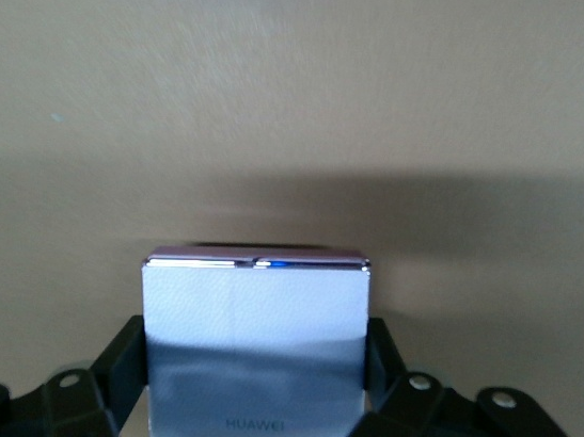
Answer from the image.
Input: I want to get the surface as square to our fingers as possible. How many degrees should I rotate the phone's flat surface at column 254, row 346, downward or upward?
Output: 0 degrees
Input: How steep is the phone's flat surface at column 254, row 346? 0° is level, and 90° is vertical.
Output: 3 degrees
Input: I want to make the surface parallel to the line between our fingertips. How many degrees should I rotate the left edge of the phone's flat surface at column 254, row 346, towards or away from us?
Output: Turn it 2 degrees towards us
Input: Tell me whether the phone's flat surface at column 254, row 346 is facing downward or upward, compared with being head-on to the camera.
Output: Downward
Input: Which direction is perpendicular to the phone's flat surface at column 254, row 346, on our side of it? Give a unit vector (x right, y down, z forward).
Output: (-0.01, 0.20, -0.98)
